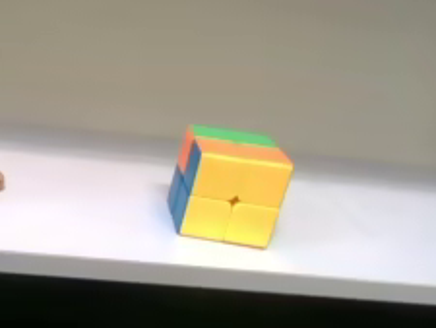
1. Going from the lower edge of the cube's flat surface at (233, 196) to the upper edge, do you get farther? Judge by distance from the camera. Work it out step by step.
Normal (right, down, forward): x=0.10, y=0.43, z=-0.90
Result: no
